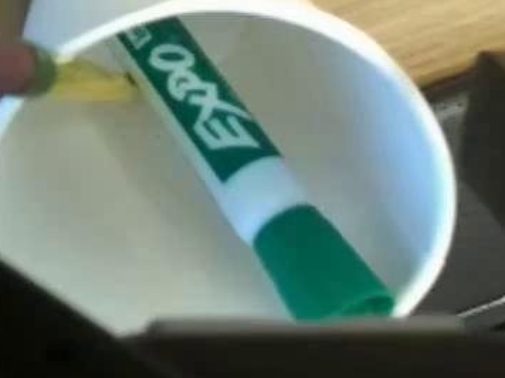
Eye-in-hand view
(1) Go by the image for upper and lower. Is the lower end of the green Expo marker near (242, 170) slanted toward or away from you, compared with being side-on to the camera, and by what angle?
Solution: toward by 30 degrees
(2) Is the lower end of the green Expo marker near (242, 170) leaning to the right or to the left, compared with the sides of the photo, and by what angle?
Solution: right by 35 degrees
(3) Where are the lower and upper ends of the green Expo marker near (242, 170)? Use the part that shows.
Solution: (358, 334) and (137, 21)
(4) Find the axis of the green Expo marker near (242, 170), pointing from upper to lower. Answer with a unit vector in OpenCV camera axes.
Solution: (0.50, 0.73, -0.47)
